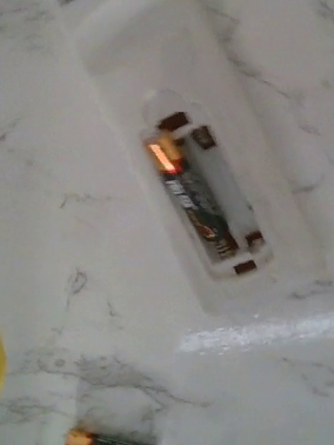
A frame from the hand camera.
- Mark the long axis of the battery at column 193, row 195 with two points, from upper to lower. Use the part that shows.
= column 154, row 135 and column 232, row 256
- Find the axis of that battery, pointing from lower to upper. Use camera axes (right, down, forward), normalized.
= x=-0.54, y=-0.81, z=-0.22
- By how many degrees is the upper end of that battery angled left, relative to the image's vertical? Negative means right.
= 33
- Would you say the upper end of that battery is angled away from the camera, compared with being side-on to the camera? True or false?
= false
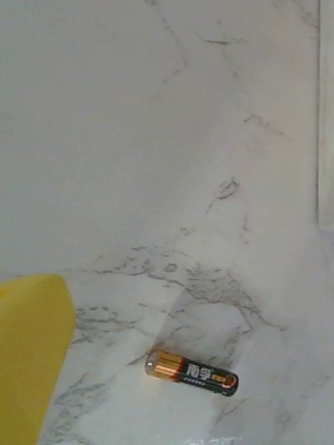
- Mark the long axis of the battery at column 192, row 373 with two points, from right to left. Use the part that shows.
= column 237, row 386 and column 146, row 359
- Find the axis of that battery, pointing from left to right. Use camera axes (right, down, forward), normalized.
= x=0.85, y=0.42, z=0.31
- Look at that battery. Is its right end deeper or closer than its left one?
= deeper
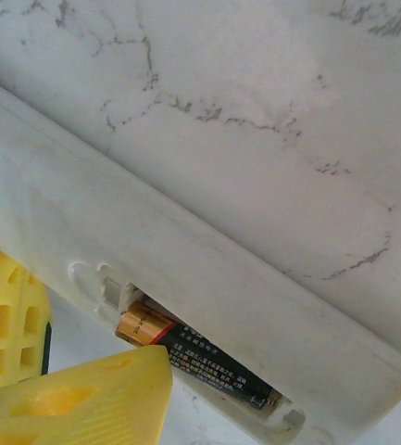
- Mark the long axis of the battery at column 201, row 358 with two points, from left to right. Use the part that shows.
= column 125, row 311 and column 276, row 404
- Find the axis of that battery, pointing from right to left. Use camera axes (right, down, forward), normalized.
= x=-0.82, y=-0.50, z=0.28
